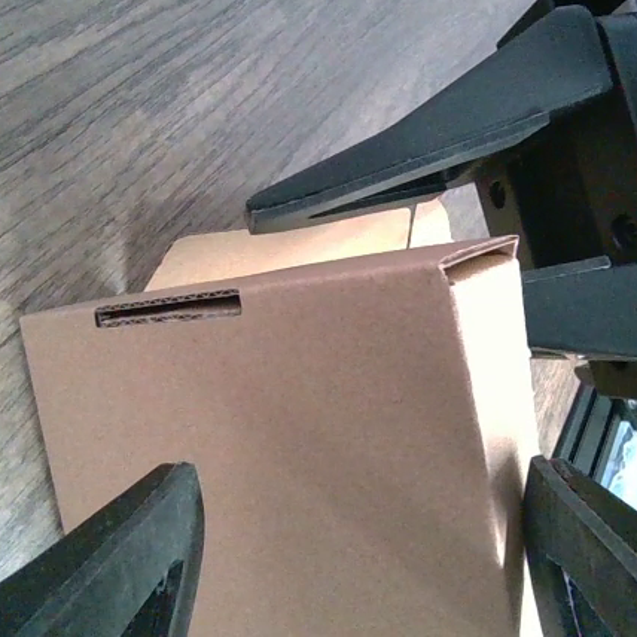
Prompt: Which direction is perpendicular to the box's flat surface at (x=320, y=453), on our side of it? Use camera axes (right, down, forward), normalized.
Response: x=-0.64, y=0.22, z=-0.74

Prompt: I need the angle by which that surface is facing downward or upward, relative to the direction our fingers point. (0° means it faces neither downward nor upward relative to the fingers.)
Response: up by 13°

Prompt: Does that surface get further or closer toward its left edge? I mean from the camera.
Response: further

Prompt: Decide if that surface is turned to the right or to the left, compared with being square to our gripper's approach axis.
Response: left

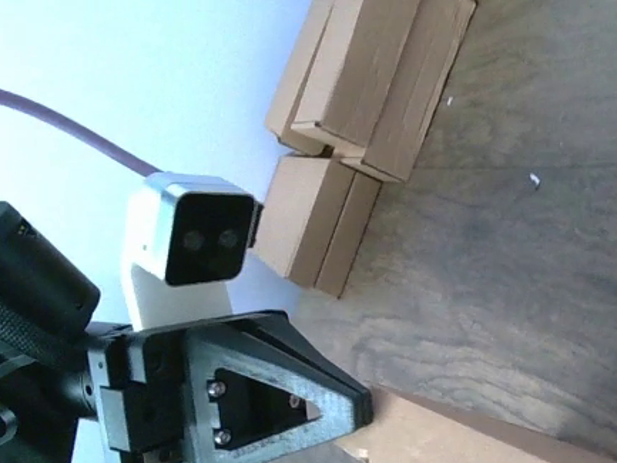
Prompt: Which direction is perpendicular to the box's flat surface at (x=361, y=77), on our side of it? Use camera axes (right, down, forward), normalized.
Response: x=0.27, y=0.14, z=-0.95

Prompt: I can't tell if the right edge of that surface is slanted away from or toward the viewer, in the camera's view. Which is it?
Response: away

